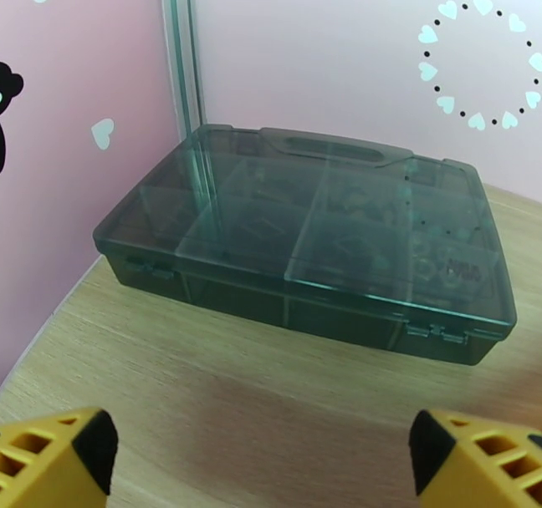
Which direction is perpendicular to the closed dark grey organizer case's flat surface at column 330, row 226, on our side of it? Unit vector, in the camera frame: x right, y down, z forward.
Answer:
x=-0.03, y=-0.72, z=-0.69
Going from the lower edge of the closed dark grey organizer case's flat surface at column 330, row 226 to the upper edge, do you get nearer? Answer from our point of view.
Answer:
no
